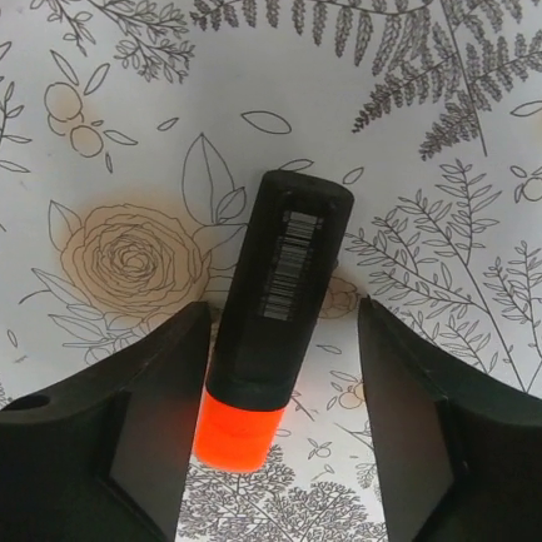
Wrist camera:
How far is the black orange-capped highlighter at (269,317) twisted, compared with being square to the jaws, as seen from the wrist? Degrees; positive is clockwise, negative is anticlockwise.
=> 16
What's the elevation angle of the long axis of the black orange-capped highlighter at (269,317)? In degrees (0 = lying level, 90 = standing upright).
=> 5°
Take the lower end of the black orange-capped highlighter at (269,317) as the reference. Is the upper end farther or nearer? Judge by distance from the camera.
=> Nearer
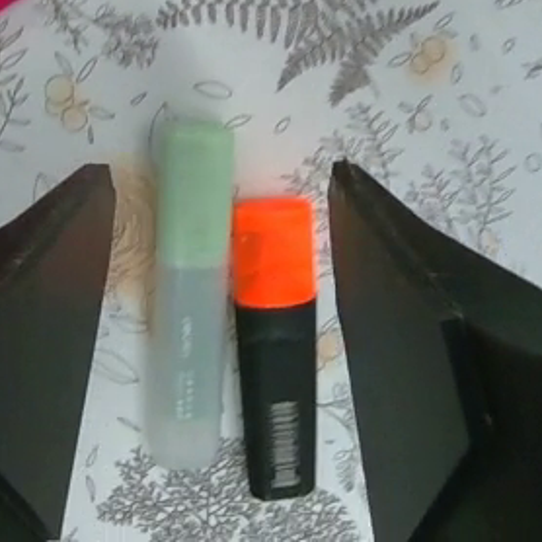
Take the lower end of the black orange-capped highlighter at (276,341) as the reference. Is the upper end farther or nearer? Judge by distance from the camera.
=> Nearer
